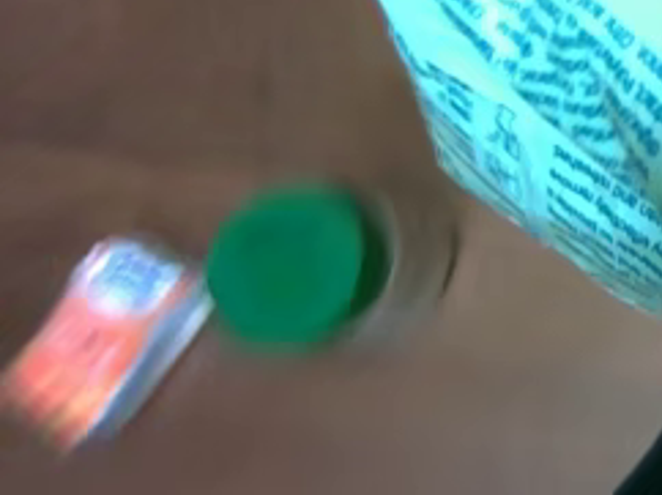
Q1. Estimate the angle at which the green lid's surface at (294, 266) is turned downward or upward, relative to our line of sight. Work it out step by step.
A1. Normal (right, down, forward): (-0.52, -0.04, -0.85)
Result: 2° up

